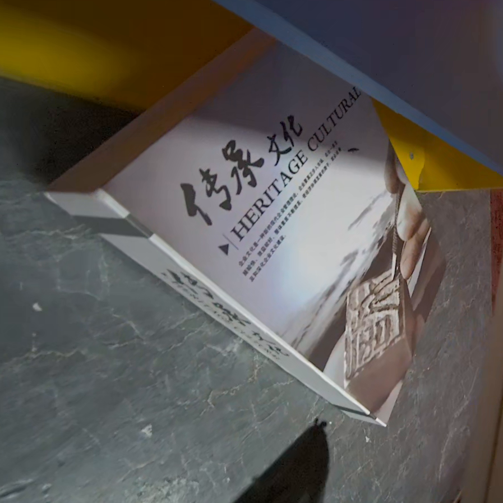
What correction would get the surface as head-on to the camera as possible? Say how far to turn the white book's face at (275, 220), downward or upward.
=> Turn it up by 4°.
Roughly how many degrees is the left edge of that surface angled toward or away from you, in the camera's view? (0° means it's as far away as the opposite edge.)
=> Toward by 40°.
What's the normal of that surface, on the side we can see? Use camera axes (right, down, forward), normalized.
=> (0.61, 0.09, -0.79)
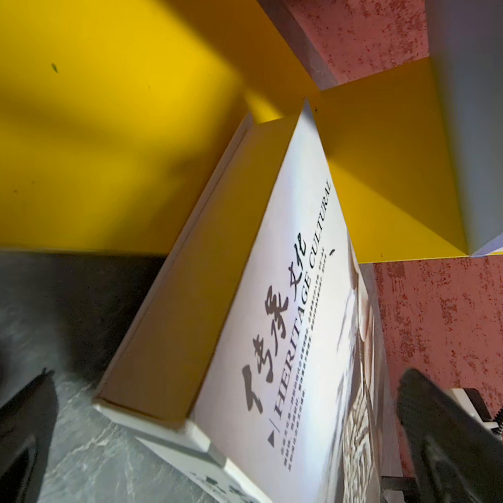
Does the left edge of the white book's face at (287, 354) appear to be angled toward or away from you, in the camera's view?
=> Toward.
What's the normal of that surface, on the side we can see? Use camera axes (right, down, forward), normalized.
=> (0.88, -0.01, -0.48)
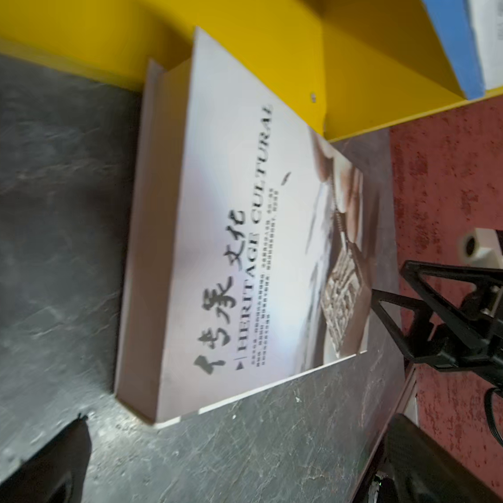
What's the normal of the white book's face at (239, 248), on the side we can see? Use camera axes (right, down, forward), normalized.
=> (0.76, 0.02, -0.65)
